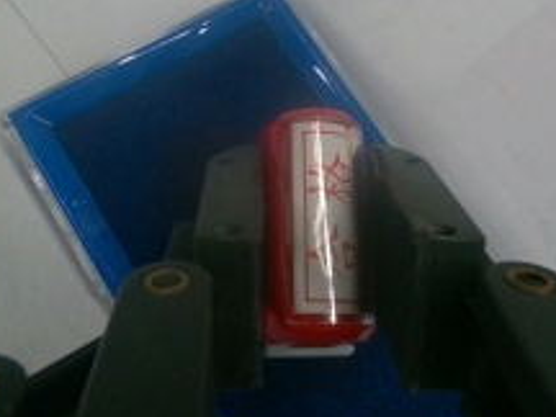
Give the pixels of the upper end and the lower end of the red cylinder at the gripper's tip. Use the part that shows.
(305, 110) and (311, 346)
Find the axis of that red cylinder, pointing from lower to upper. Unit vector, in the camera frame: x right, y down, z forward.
x=-0.01, y=-0.97, z=0.24
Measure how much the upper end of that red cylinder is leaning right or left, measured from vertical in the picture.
Left by 2°.
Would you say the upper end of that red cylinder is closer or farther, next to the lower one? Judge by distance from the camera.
Farther.
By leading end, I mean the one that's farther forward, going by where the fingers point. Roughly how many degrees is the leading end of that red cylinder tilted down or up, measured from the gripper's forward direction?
Up by 54°.
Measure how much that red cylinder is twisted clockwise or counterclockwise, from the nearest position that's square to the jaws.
0°.
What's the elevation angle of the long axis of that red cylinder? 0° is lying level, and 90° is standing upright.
1°.
